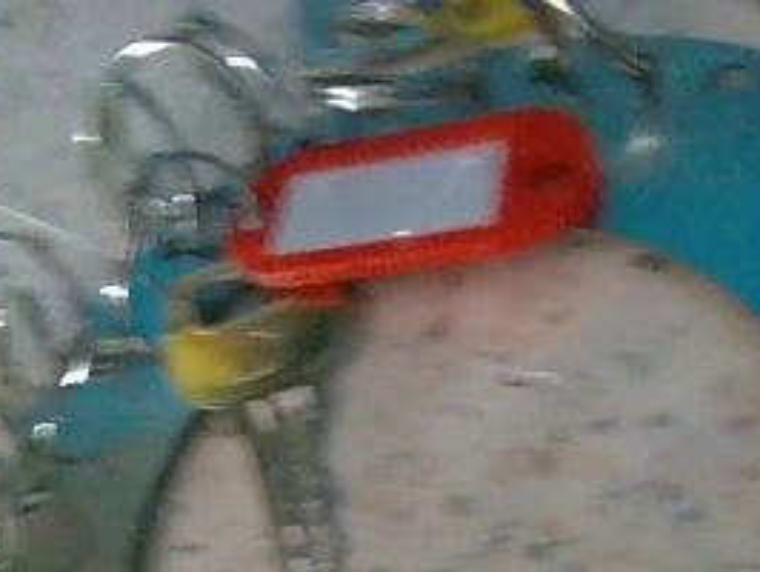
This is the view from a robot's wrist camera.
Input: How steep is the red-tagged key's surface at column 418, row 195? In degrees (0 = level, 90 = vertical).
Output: 9°.
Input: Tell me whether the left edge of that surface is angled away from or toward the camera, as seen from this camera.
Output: Away from the camera.
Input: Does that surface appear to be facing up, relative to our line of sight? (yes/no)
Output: Yes.
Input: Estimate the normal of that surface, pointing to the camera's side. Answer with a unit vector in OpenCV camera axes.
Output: (-0.34, -0.64, -0.69)
